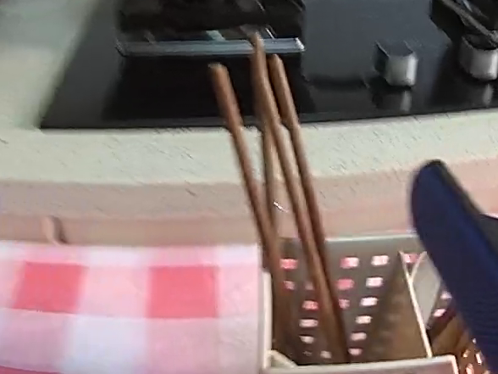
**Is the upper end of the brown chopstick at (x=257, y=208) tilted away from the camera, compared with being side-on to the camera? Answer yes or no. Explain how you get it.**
Ends: upper (x=216, y=63); lower (x=298, y=352)
Axis, lower to upper (right, down, forward): x=-0.23, y=-0.80, z=-0.56
Result: no

